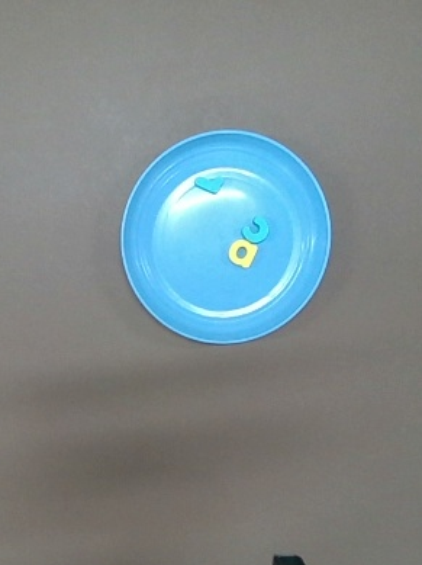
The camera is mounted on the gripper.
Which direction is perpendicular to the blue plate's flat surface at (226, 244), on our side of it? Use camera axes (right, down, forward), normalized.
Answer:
x=0.10, y=0.06, z=-0.99
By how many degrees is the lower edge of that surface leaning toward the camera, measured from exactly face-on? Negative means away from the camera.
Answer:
0
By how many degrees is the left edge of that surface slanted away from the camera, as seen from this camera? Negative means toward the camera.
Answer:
-7
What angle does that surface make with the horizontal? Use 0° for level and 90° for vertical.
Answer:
0°
